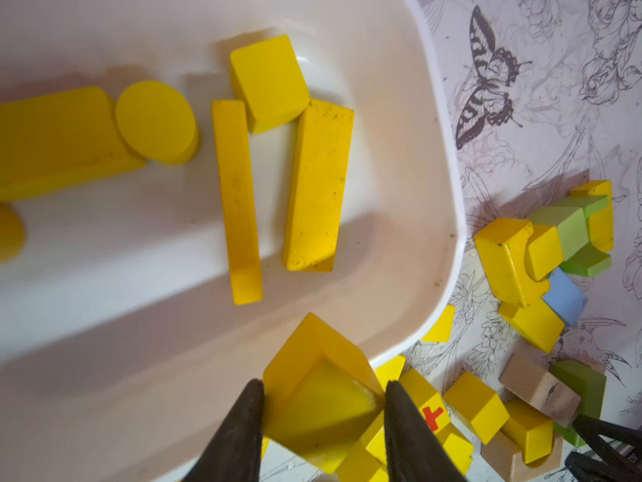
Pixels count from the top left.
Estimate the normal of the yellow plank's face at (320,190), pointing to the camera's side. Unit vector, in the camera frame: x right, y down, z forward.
(0.31, 0.15, -0.94)
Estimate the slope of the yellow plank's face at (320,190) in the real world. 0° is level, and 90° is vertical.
2 degrees
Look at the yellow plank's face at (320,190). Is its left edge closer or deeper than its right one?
closer
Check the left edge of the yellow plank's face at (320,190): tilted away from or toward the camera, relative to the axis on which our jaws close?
toward
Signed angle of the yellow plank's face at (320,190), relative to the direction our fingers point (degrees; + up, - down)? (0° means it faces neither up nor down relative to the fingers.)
18
